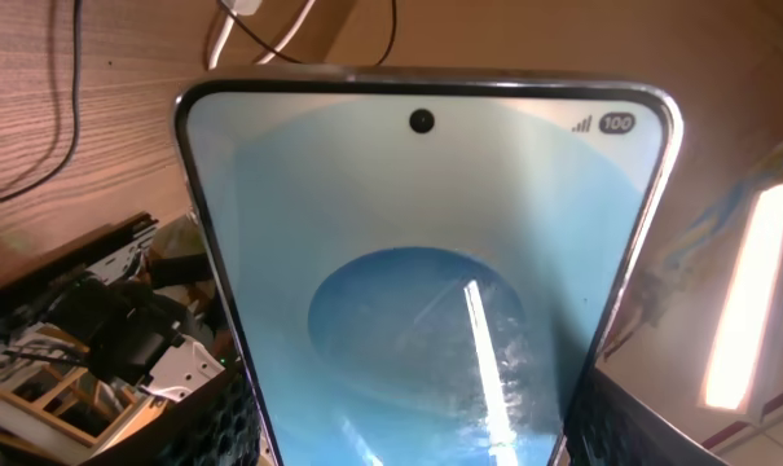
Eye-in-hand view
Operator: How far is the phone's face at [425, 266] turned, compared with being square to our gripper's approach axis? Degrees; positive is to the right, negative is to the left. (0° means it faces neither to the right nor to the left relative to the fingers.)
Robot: -1
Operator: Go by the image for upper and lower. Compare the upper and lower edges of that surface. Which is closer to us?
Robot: upper
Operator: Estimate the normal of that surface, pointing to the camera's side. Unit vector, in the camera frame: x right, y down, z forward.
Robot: x=-0.06, y=0.44, z=-0.90
